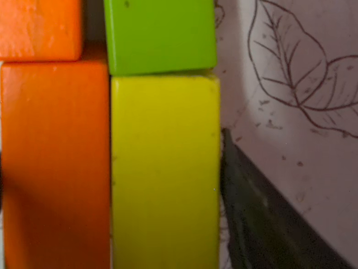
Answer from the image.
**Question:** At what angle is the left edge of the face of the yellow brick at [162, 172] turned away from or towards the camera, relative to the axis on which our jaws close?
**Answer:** 0 deg

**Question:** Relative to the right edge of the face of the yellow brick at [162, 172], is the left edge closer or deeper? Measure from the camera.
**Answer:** Closer

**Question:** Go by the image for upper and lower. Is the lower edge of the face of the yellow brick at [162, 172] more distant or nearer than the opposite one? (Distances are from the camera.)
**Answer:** More distant

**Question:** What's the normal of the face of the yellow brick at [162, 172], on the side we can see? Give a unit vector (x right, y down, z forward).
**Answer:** (0.20, 0.42, -0.89)

